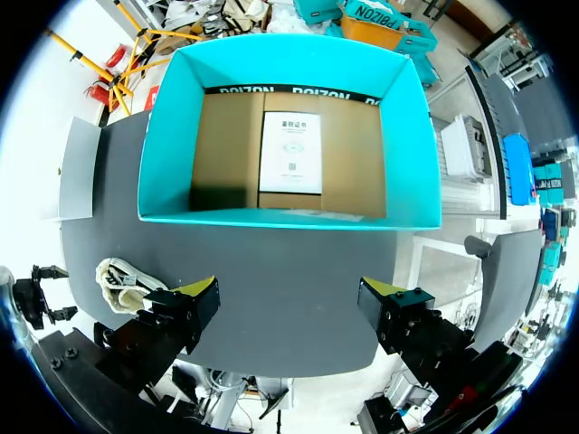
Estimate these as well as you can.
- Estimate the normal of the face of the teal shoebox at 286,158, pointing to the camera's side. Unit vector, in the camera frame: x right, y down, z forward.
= x=0.00, y=0.02, z=-1.00
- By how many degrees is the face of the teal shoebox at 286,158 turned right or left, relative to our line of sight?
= 1° left.
